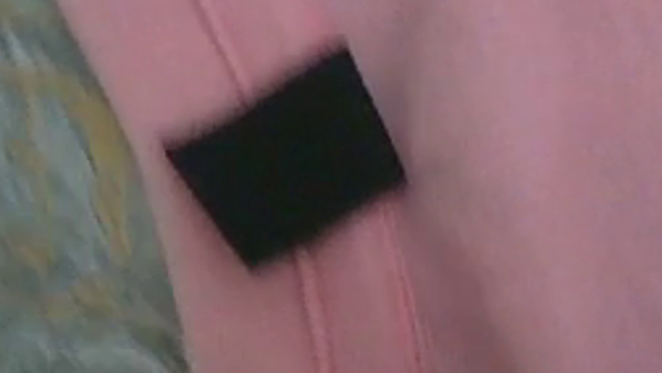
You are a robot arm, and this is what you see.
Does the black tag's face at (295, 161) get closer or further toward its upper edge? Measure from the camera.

Further.

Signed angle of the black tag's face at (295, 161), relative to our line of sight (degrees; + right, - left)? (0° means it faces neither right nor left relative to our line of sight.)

2

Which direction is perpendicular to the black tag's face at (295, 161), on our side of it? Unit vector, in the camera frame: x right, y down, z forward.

x=0.07, y=-0.18, z=-0.98

